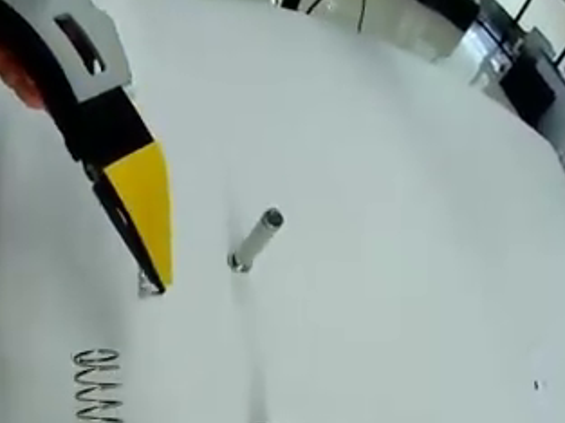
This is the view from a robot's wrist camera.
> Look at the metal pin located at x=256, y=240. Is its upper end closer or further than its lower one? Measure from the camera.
closer
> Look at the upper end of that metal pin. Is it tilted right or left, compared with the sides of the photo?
right
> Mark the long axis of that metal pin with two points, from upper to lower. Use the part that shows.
x=279, y=211 and x=233, y=269
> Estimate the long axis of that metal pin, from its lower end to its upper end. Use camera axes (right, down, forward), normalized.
(0.42, -0.51, -0.75)
